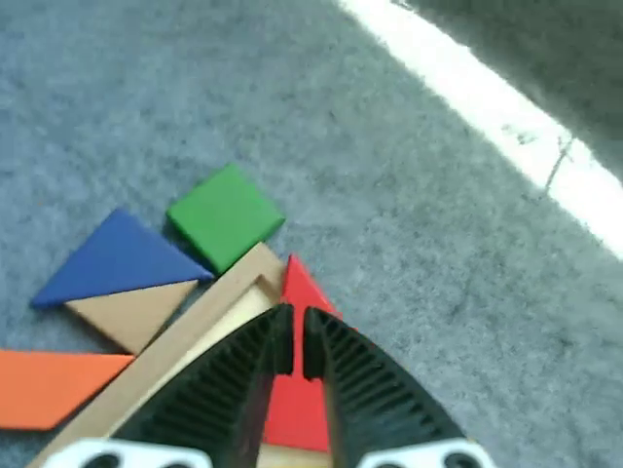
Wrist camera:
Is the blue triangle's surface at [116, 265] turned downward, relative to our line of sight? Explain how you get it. Normal (right, down, forward): x=0.13, y=-0.31, z=-0.94
Result: no
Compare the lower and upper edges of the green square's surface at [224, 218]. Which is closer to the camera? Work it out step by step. Normal (right, down, forward): x=0.12, y=-0.29, z=-0.95
Result: lower
